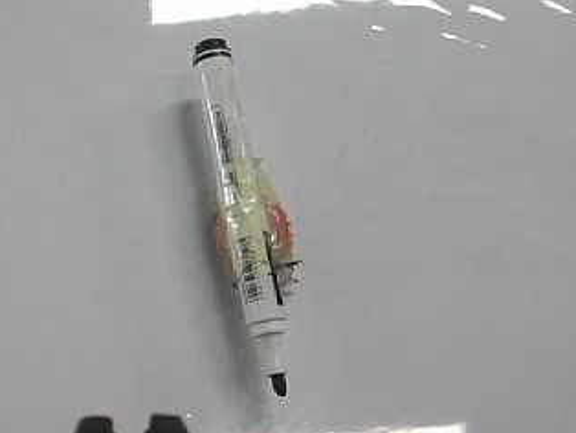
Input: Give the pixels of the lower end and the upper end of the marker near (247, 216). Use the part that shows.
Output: (286, 394) and (210, 38)
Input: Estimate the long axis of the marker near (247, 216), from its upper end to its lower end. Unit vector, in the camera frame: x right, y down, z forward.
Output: (0.21, 0.95, -0.23)
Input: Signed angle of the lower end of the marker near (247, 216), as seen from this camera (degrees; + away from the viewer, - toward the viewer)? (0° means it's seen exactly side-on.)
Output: -15
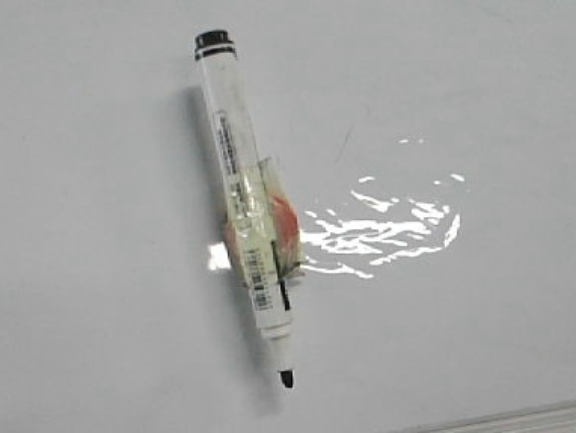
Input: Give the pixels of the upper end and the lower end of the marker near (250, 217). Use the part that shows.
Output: (210, 31) and (288, 387)
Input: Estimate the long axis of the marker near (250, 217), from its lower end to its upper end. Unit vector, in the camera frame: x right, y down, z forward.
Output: (-0.21, -0.98, -0.03)
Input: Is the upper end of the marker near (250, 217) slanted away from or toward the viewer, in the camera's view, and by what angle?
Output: toward by 1 deg
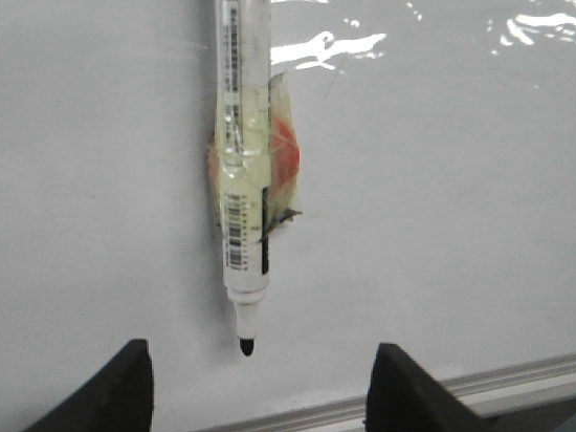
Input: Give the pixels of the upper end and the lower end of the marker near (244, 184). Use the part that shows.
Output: (243, 0) and (244, 356)
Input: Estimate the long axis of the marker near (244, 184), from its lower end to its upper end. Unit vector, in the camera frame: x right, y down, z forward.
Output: (0.02, -0.97, -0.23)
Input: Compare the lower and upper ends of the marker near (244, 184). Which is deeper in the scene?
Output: lower
